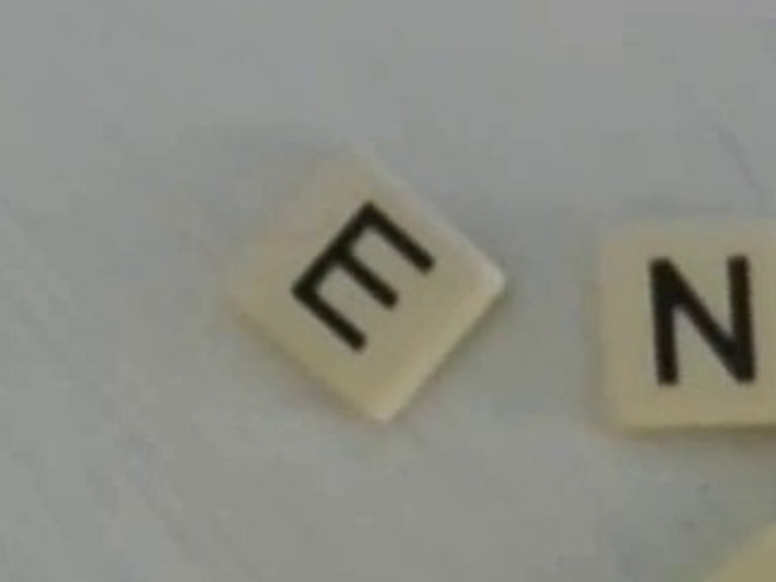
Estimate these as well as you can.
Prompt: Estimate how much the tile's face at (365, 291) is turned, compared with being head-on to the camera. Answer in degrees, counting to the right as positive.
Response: -17

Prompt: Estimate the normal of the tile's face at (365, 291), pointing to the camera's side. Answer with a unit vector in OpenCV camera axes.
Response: x=-0.28, y=-0.21, z=-0.94

